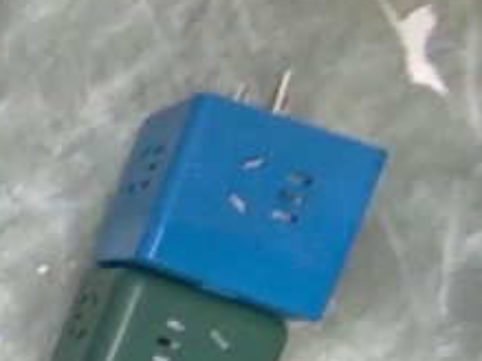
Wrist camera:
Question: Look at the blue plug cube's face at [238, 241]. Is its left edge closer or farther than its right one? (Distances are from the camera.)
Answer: closer

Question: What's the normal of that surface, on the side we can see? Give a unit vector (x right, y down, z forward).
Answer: (0.38, -0.06, -0.92)

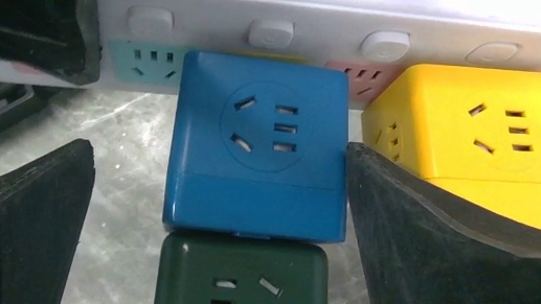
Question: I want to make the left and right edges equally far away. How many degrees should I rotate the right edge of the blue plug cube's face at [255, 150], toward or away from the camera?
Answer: turn it 10° toward the camera

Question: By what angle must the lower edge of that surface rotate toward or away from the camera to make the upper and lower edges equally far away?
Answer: turn it 13° away from the camera

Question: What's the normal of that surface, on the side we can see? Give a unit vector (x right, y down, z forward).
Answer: (0.20, -0.23, -0.95)

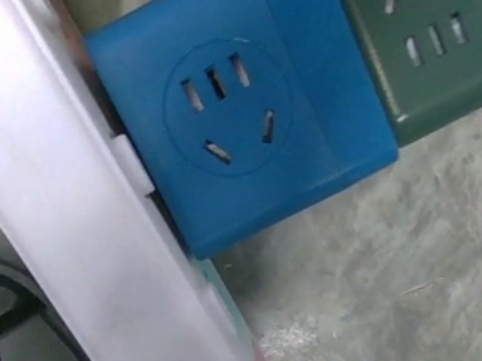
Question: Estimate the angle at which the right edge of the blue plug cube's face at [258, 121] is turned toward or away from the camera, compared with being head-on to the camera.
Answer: 4° away

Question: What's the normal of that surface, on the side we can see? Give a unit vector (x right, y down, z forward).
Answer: (0.04, 0.04, -1.00)

